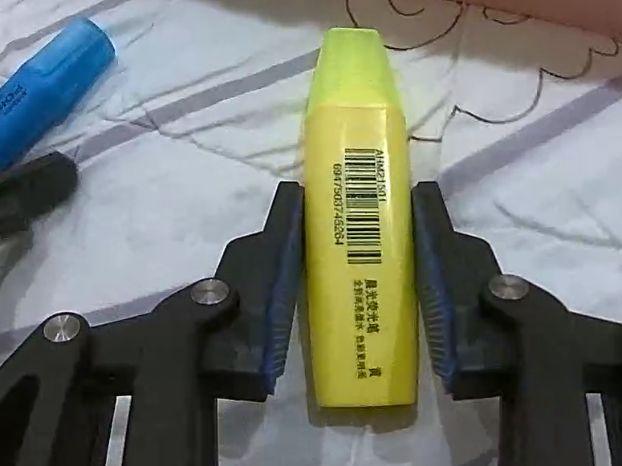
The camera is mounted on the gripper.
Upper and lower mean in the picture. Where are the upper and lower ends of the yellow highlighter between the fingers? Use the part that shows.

(347, 27) and (369, 407)

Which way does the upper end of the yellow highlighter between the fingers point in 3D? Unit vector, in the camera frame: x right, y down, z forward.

[-0.02, -0.97, 0.25]

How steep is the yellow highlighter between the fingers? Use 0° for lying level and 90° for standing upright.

8°

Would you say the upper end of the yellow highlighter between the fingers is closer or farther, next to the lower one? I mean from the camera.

farther

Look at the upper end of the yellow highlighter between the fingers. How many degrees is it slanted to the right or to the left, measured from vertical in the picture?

3° left

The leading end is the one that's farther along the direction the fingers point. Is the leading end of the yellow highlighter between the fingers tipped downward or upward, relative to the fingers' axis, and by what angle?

43° up

